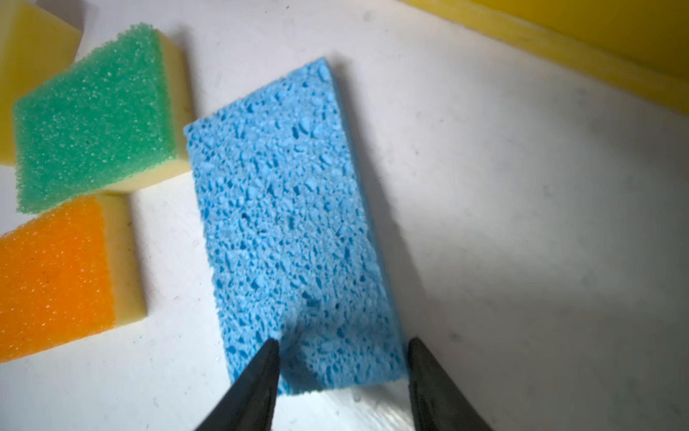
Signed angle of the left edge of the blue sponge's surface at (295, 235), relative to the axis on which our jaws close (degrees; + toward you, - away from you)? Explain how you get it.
Normal (right, down, forward): (-0.26, -0.02, -0.97)
Line between the fingertips: (1.00, 0.00, 0.01)
Result: -16
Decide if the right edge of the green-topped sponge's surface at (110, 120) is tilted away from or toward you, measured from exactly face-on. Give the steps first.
Normal (right, down, forward): (-0.25, -0.02, -0.97)
Result: Toward me.
